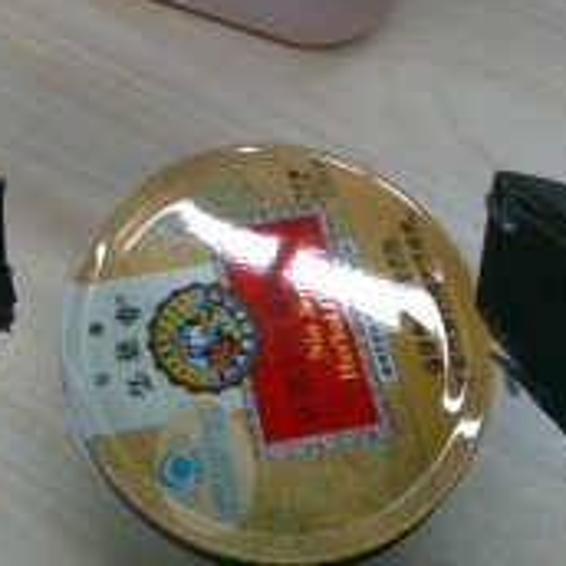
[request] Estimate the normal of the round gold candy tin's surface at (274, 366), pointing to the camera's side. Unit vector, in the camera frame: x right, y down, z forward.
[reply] [0.10, -0.34, -0.94]
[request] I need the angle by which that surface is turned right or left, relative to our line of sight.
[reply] right by 5 deg
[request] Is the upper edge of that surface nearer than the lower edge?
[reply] no
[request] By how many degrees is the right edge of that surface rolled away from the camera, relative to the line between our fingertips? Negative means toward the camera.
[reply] -2
